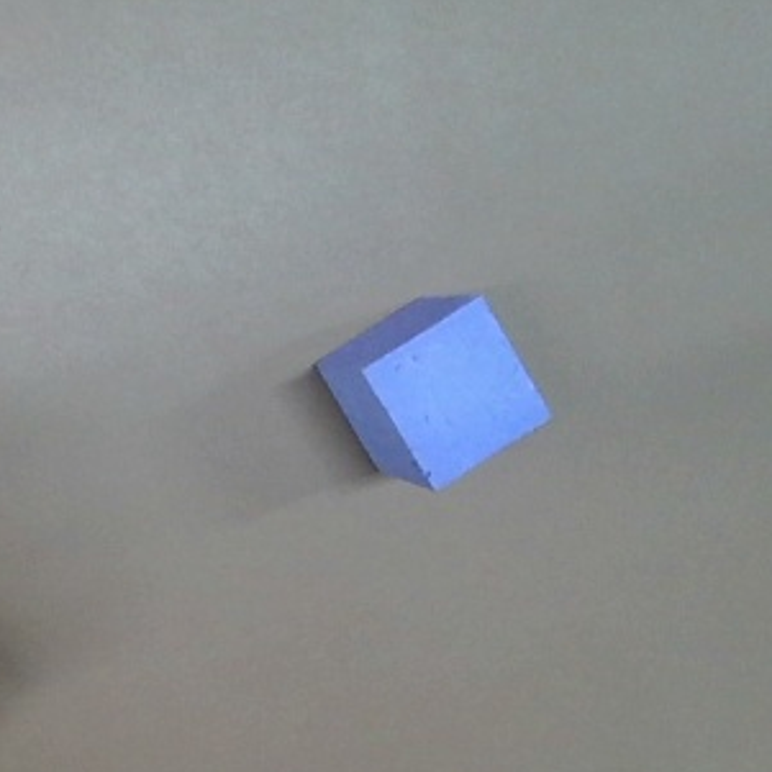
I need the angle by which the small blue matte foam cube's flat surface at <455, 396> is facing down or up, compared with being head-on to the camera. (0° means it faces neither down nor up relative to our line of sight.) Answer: 4 degrees down
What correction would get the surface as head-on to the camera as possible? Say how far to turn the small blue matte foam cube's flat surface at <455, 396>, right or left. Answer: turn it 24 degrees left
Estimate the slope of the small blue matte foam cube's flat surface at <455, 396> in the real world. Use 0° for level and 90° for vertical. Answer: 2 degrees
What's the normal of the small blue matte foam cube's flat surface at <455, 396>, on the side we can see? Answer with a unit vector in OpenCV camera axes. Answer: [0.35, 0.06, -0.93]
